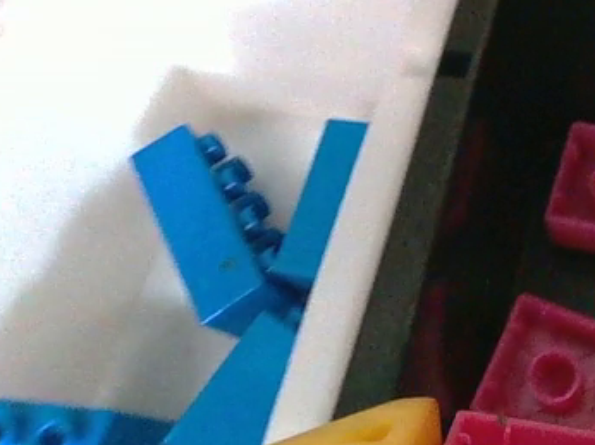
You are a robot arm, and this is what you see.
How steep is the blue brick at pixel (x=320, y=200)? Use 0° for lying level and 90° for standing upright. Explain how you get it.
Ends: lower (x=289, y=286); upper (x=350, y=118)
Axis, upper to lower (right, down, forward): [-0.31, 0.91, -0.27]
Up: [-0.41, -0.42, -0.81]
Result: 2°.
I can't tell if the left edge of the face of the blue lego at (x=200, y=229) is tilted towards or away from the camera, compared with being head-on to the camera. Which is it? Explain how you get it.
Normal (right, down, forward): [-0.44, -0.39, -0.81]
Result: Away.
